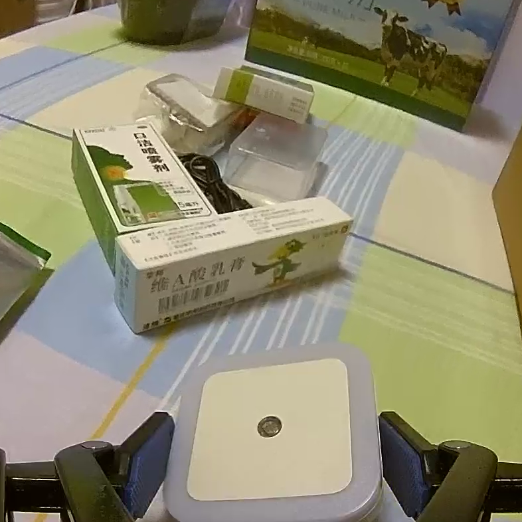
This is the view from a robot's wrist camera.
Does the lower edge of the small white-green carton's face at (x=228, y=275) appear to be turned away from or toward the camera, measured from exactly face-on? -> away
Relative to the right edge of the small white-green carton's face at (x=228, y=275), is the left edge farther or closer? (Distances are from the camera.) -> closer
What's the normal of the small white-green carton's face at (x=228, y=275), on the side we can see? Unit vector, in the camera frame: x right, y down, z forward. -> (0.56, 0.55, -0.62)
